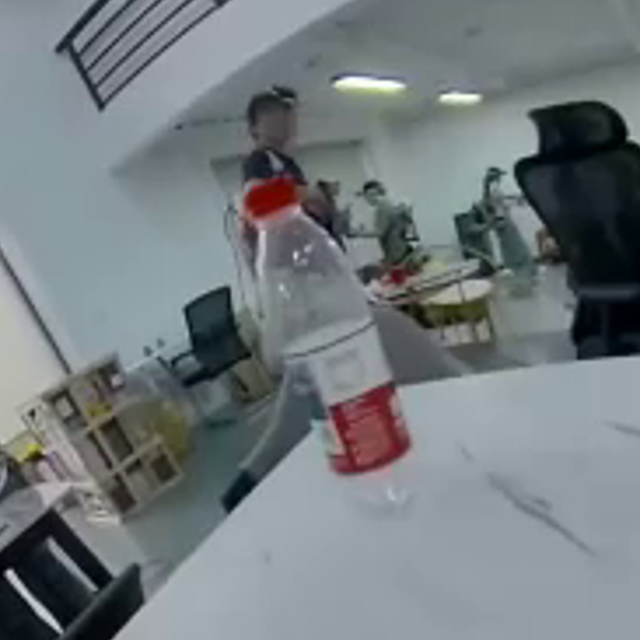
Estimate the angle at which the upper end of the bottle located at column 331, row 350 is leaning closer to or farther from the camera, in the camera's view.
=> 3 degrees closer
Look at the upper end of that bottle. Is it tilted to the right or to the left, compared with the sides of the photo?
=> left
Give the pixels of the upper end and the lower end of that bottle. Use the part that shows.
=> column 262, row 181 and column 389, row 508
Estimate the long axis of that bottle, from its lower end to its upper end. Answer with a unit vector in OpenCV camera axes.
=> x=-0.37, y=-0.93, z=0.01
